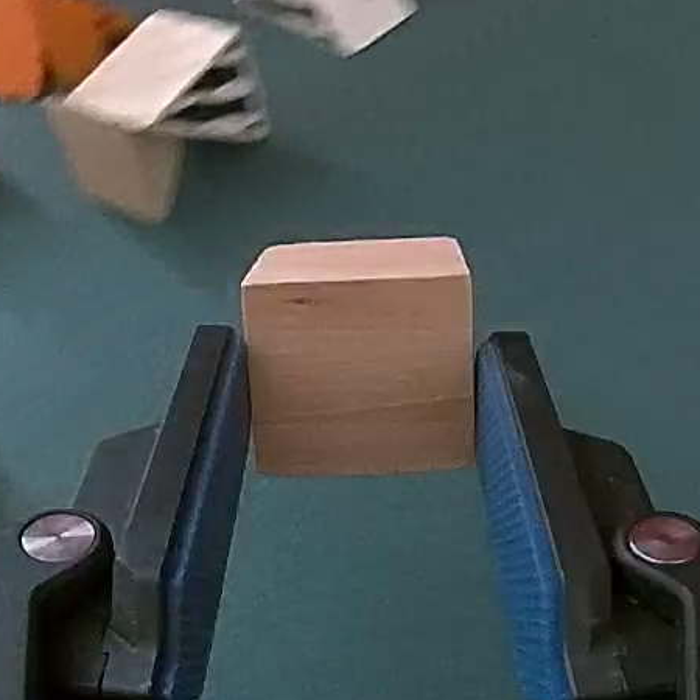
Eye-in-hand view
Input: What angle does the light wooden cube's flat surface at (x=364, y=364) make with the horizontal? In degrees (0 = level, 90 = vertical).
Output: 55°
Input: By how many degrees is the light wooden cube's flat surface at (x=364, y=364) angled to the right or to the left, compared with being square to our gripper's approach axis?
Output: left by 3°
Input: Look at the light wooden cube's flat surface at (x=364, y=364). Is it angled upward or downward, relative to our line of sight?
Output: down
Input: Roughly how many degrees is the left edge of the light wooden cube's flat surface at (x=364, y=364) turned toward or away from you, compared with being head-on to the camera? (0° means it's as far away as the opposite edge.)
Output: away by 2°
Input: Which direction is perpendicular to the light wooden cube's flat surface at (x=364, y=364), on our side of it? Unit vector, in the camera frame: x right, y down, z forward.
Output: (-0.05, 0.33, -0.94)
